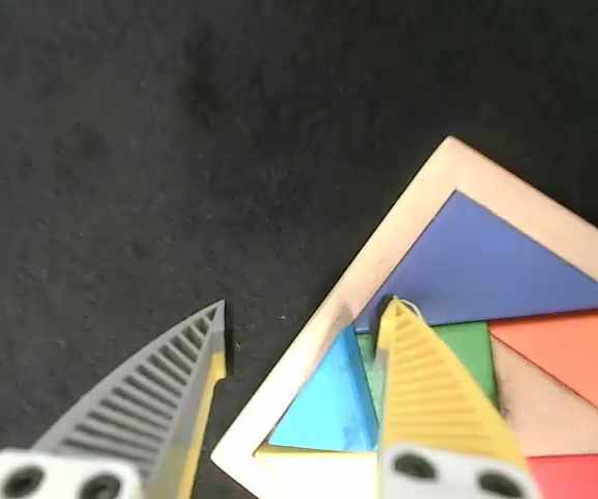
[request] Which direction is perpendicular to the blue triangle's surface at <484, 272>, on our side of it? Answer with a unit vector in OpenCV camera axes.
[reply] [-0.17, 0.17, -0.97]
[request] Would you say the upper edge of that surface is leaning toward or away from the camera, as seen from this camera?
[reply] toward
